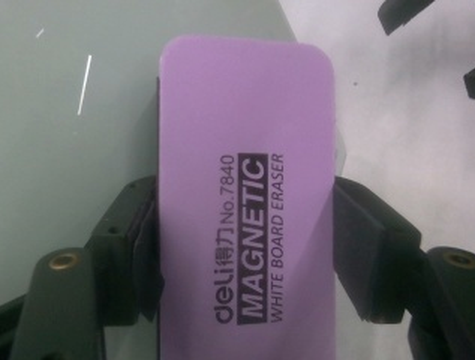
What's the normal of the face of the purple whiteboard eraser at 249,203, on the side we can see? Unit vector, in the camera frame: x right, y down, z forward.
(0.25, -0.05, -0.97)

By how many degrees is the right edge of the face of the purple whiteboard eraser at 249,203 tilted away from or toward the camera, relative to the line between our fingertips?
10° away

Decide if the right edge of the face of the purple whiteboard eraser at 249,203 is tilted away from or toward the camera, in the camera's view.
away

